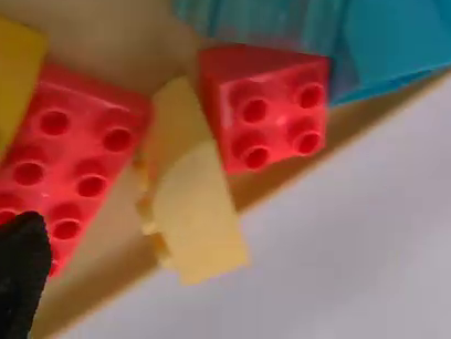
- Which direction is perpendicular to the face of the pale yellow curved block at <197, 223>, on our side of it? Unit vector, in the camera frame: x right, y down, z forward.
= [0.21, 0.63, -0.75]
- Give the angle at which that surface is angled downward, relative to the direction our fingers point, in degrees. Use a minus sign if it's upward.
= 3
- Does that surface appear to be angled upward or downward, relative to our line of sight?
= downward
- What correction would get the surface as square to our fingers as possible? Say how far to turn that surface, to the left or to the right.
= turn it 15° to the left
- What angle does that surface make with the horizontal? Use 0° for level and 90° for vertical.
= 6°
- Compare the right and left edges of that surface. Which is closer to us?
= the left edge
